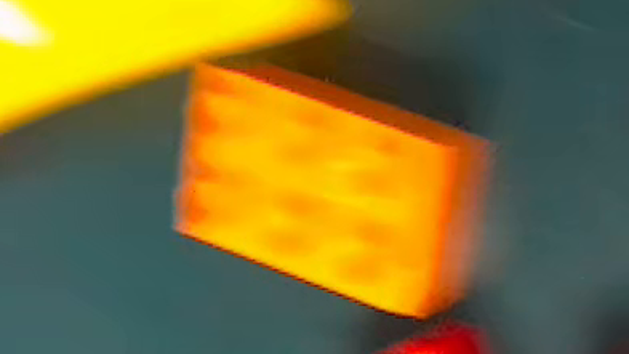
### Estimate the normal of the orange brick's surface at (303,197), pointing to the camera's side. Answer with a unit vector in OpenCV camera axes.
[-0.54, 0.08, -0.84]

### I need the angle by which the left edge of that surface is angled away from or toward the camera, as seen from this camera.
away from the camera by 33°

